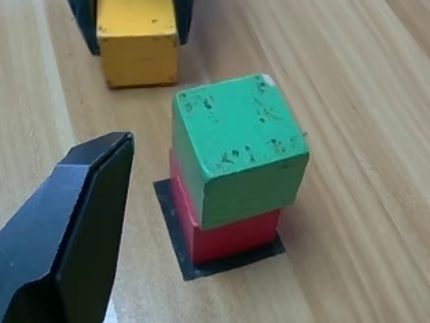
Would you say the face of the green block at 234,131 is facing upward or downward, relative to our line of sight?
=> up
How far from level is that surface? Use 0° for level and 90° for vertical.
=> 3°
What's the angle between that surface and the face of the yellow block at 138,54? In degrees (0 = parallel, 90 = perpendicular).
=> 84°
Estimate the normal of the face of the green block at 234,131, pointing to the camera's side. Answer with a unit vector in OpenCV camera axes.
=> x=0.00, y=-0.53, z=-0.85
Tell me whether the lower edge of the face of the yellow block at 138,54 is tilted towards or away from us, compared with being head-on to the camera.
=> away
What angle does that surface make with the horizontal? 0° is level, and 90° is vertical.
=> 83°
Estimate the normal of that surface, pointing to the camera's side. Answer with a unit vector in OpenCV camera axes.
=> x=0.15, y=0.78, z=-0.61
